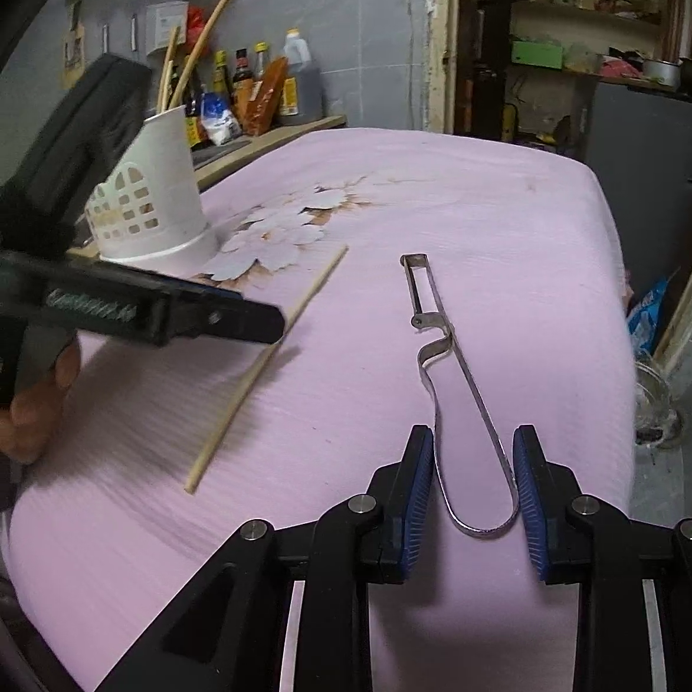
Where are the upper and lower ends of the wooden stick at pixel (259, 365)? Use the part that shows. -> (348, 247) and (187, 492)
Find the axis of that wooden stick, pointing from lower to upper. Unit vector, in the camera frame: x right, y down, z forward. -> (0.38, -0.68, 0.63)
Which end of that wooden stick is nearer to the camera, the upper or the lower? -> Lower.
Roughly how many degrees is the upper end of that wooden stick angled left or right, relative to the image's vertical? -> 33 degrees right.
